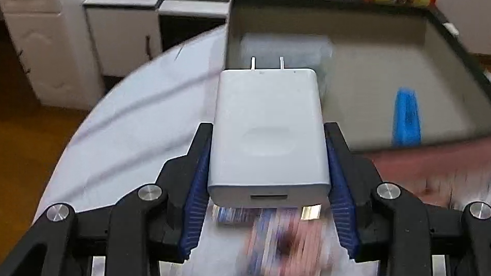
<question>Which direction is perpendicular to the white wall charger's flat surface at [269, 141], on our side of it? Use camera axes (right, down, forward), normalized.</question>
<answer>(-0.06, -0.58, -0.81)</answer>
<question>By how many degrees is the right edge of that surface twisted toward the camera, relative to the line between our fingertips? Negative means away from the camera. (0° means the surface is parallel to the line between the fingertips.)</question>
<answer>2</answer>
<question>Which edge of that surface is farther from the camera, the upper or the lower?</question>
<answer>Upper</answer>
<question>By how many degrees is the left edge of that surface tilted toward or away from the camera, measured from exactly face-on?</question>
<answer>0 deg</answer>
